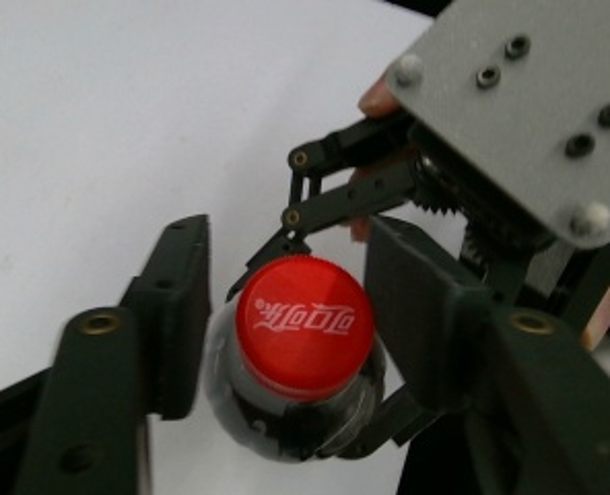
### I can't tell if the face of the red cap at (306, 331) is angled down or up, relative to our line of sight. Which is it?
Up

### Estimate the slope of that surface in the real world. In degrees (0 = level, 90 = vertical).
5 deg

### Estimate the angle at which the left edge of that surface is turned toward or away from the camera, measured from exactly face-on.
Toward by 8 deg

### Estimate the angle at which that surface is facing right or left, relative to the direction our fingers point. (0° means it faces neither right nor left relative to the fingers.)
Right by 3 deg

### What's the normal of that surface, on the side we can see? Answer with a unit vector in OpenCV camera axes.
x=0.13, y=-0.39, z=-0.91

